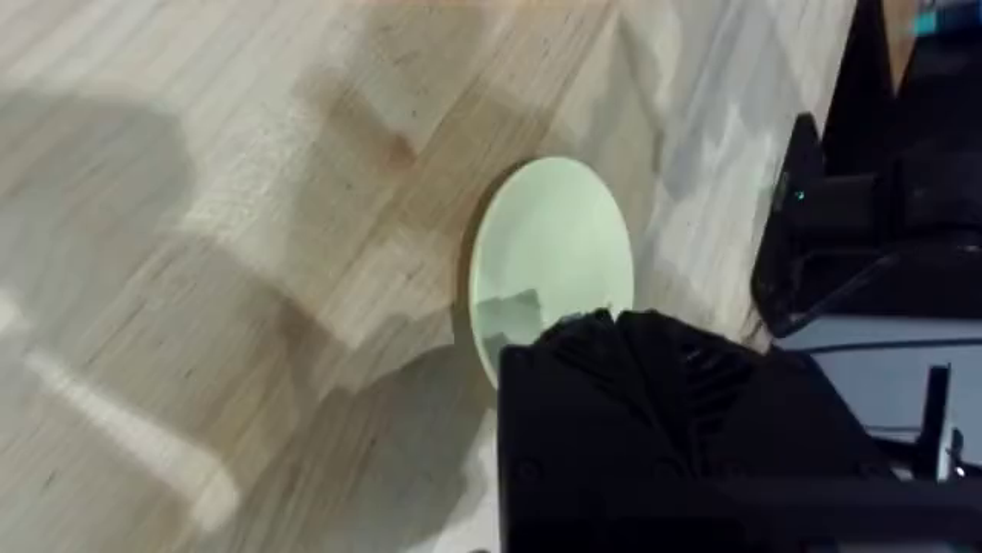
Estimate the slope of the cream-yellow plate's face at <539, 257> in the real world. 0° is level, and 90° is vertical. 3°
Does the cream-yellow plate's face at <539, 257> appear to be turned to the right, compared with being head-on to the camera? yes
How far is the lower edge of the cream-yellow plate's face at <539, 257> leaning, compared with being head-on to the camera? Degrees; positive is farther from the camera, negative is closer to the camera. 2
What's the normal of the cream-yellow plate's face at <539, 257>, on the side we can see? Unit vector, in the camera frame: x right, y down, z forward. x=0.71, y=0.05, z=-0.71
